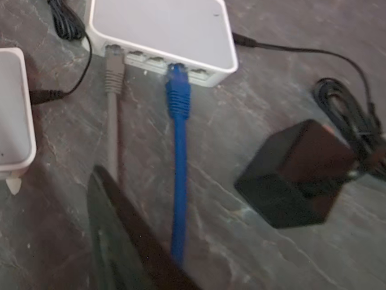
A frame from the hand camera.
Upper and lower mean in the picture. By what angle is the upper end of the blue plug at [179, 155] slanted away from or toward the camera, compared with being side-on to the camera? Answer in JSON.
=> {"direction": "away", "degrees": 22}
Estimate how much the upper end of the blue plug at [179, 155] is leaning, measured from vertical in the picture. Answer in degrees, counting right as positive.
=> -1
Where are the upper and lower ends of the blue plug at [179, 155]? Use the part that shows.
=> [179, 63] and [180, 265]
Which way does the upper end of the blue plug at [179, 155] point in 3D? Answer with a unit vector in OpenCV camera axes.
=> x=0.06, y=-0.92, z=0.39
